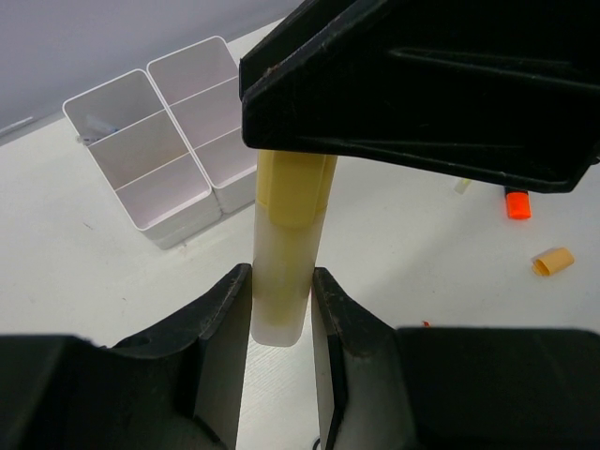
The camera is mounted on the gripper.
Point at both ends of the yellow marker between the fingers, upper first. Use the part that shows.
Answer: (298, 151) and (272, 345)
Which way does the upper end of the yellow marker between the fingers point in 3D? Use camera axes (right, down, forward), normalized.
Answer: [0.13, -0.80, -0.59]
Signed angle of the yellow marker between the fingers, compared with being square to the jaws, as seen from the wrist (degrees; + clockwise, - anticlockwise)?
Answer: 7
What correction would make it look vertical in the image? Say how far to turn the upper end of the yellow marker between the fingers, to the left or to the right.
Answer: turn it left by 8°
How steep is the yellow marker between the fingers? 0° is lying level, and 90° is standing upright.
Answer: 59°
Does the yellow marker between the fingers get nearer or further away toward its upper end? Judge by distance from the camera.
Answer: nearer
